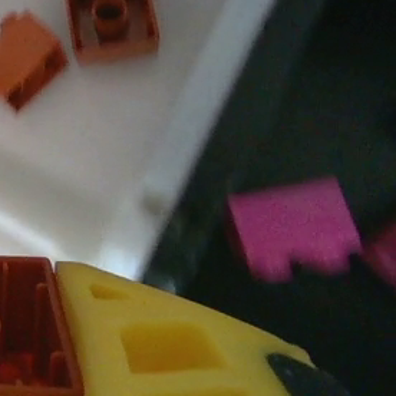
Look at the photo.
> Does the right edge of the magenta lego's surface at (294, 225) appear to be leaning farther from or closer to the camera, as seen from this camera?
Farther from the camera.
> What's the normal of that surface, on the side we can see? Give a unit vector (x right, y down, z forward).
[0.12, -0.01, -0.99]
